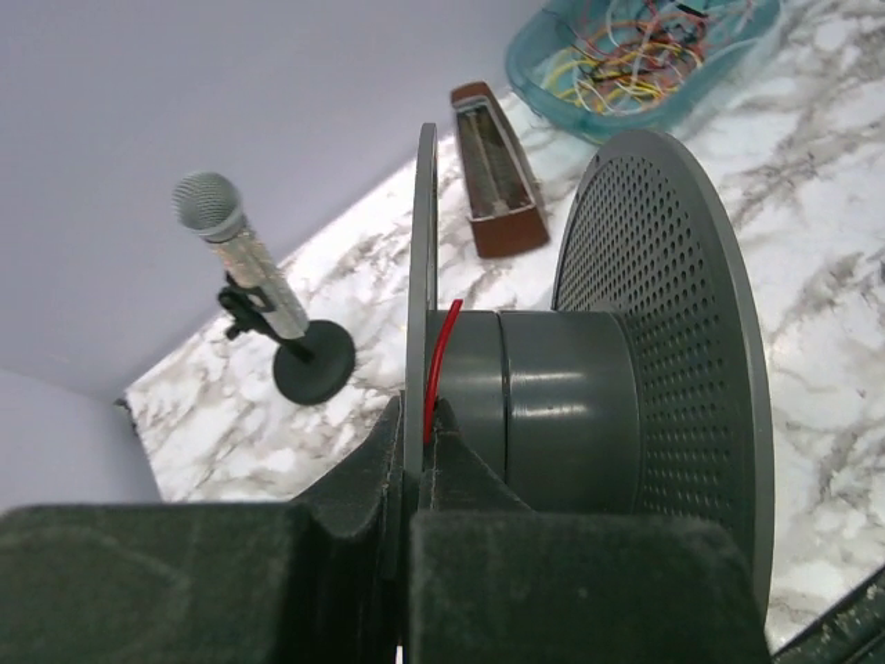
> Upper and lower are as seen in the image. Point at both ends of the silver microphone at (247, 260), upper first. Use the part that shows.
(187, 176) and (301, 337)
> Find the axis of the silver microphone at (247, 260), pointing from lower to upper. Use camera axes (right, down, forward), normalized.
x=-0.08, y=-0.45, z=-0.89
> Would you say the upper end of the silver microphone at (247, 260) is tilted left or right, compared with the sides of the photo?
Left
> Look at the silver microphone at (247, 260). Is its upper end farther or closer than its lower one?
Closer
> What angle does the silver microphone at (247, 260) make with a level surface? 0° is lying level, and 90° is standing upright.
77°
